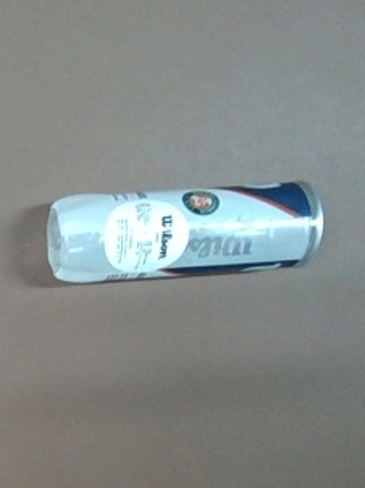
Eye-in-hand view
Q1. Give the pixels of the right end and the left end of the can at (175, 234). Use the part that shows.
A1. (321, 225) and (47, 241)

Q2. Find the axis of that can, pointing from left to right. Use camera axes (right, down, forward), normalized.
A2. [0.89, -0.03, 0.46]

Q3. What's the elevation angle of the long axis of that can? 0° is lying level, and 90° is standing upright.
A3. 5°

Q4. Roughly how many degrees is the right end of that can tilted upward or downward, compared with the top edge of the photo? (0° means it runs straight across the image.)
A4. upward by 4°

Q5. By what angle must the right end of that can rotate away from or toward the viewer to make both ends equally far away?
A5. turn it toward the viewer by 28°

